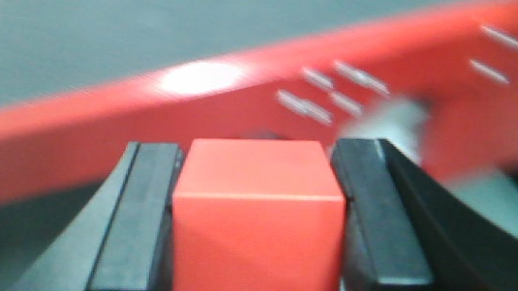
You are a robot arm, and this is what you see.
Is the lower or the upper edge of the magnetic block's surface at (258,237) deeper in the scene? Lower
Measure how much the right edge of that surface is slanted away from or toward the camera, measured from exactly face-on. 0°
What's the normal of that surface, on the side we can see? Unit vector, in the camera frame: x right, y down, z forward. (0.01, 0.41, -0.91)
